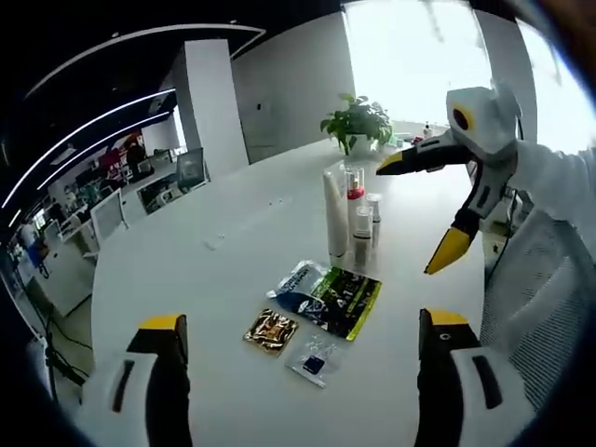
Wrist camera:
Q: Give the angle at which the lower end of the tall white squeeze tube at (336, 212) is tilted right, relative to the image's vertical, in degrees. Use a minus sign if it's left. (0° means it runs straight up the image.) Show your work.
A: Ends: lower (338, 263); upper (333, 161)
Result: 3
